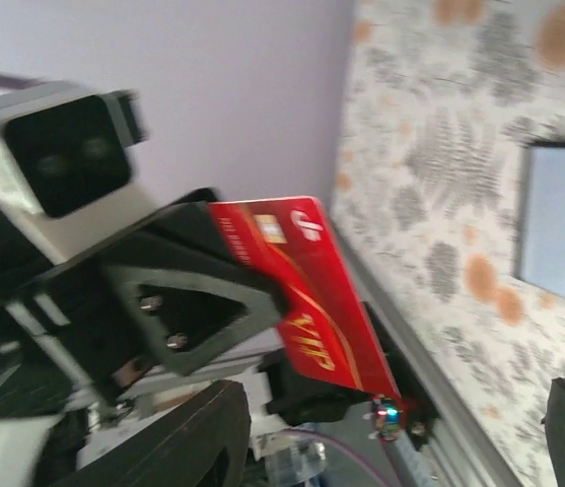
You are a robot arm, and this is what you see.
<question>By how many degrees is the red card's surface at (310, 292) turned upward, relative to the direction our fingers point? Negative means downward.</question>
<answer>-10</answer>
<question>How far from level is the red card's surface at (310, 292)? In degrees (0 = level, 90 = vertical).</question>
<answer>35 deg.</answer>
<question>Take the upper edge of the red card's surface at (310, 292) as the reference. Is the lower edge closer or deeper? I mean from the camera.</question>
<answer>Deeper.</answer>
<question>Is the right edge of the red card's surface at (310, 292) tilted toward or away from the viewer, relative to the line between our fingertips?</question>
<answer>Toward the viewer.</answer>
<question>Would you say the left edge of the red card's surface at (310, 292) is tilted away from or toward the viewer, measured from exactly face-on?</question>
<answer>Away from the viewer.</answer>
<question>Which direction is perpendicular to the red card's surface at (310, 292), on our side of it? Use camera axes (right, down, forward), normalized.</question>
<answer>[-0.66, 0.50, -0.56]</answer>
